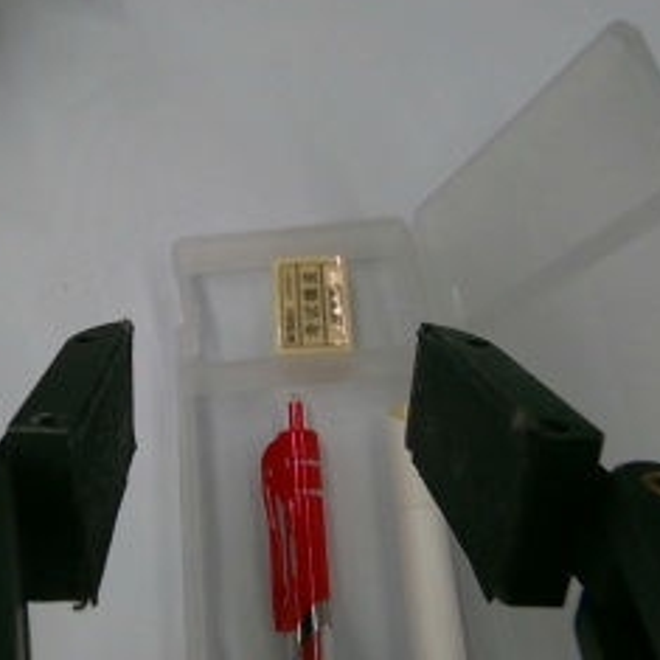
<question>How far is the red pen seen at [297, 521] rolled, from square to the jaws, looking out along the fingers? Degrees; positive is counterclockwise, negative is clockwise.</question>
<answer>0</answer>
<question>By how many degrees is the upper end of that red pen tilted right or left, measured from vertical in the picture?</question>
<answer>left by 3 deg</answer>
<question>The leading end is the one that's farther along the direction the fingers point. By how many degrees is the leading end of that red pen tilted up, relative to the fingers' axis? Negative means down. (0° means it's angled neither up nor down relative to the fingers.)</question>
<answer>47</answer>
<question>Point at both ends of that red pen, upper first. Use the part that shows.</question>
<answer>[291, 400] and [304, 658]</answer>
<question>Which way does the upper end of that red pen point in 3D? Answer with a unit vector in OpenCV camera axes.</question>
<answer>[-0.08, -0.91, 0.40]</answer>
